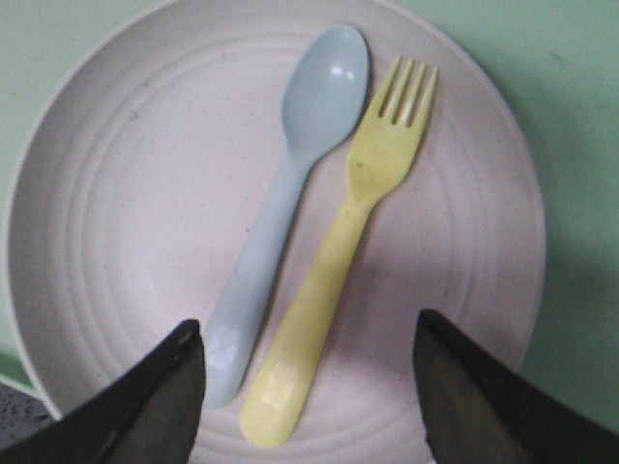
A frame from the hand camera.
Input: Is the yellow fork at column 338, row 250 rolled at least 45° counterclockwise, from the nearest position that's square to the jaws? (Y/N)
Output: N
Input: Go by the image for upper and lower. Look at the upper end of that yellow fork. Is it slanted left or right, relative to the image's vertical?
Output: Right
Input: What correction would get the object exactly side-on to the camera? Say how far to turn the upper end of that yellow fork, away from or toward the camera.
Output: 0°
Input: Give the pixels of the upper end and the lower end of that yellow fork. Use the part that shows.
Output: column 419, row 62 and column 255, row 444
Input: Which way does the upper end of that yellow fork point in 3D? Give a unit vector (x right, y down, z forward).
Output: [0.40, -0.92, 0.01]
